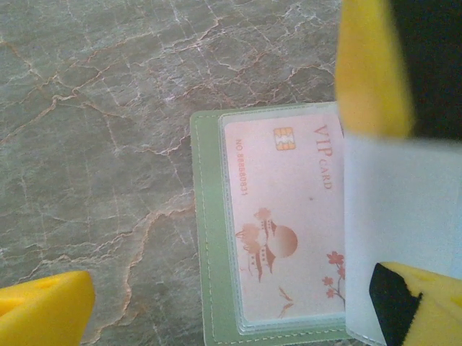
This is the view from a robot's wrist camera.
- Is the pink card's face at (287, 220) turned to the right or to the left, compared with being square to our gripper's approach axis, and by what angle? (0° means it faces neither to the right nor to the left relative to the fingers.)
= to the left by 3°
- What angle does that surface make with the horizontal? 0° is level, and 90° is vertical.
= 2°
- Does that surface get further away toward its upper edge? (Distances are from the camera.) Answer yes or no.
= yes
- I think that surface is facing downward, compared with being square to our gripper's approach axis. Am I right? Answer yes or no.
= no
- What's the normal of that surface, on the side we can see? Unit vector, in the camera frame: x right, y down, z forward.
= (-0.05, -0.32, -0.95)
